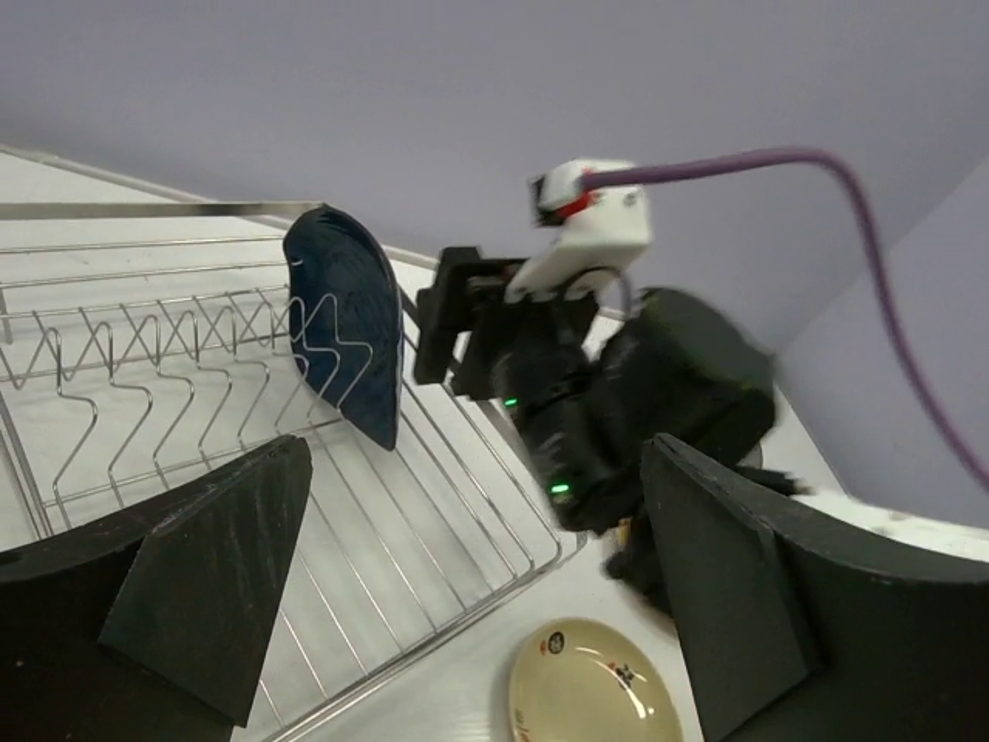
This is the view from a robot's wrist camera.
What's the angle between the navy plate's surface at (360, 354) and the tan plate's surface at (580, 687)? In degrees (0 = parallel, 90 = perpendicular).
82 degrees
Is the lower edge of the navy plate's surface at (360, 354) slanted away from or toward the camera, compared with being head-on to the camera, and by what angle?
6 degrees away from the camera
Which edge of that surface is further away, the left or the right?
the left edge
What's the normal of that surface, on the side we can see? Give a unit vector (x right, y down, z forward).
[-0.64, 0.09, -0.77]
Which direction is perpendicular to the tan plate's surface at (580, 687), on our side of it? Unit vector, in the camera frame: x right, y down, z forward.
[0.43, -0.66, -0.61]
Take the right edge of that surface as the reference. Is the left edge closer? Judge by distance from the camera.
yes
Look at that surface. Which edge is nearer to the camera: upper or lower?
the lower edge
